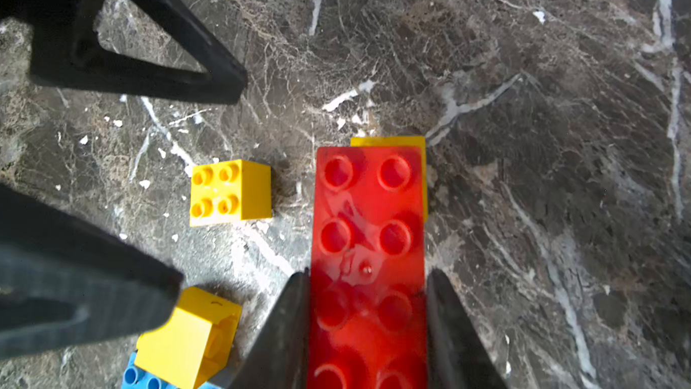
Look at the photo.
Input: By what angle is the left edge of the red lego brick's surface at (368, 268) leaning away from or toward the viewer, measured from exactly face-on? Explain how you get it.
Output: Normal (right, down, forward): x=-0.13, y=-0.12, z=-0.98
Result: 4 deg away
